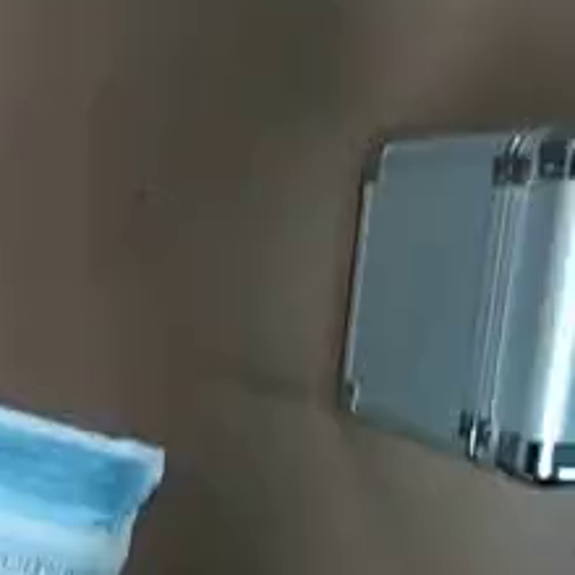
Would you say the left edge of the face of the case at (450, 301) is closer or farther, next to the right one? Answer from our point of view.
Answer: farther
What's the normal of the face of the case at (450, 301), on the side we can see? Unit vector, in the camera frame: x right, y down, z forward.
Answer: x=-0.88, y=-0.05, z=-0.47
